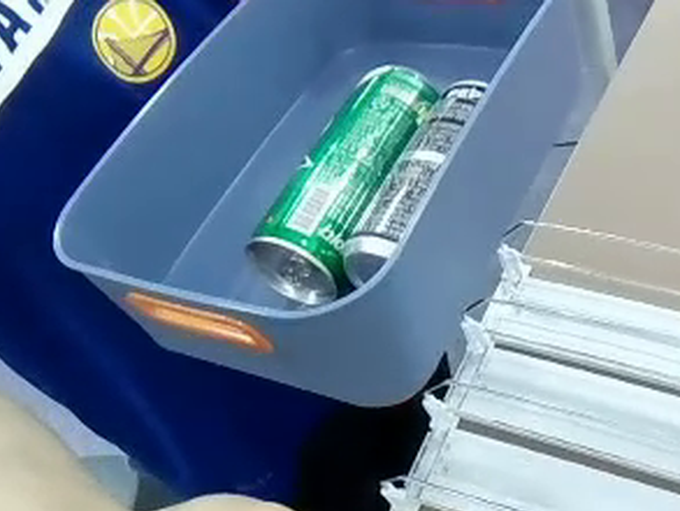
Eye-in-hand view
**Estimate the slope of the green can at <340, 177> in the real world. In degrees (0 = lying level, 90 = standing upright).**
3 deg

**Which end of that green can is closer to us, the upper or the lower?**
lower

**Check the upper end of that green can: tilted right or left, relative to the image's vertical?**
right

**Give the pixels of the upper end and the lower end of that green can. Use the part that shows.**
<410, 68> and <274, 289>

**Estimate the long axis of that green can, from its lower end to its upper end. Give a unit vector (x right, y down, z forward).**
(0.44, -0.81, 0.38)

